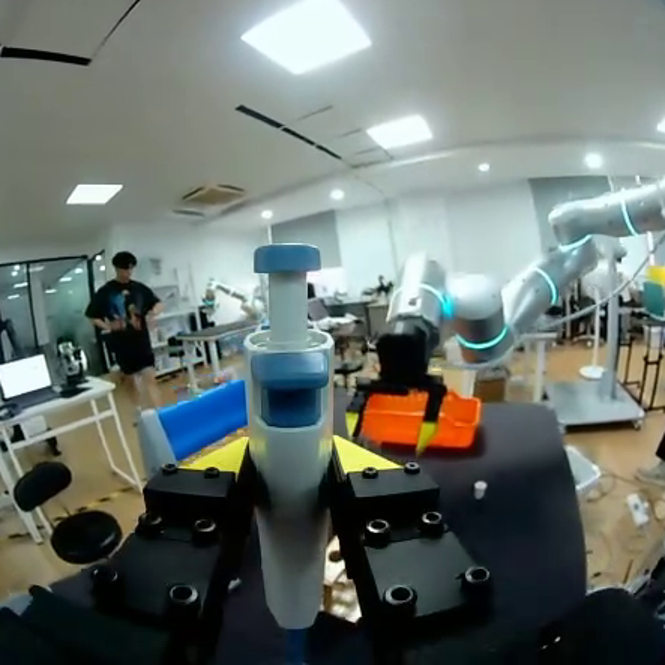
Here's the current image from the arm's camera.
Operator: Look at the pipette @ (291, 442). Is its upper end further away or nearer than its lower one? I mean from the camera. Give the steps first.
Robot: Ends: upper (287, 243); lower (294, 635)
Axis, lower to upper (right, down, forward): (-0.01, -1.00, -0.07)
Result: Nearer.
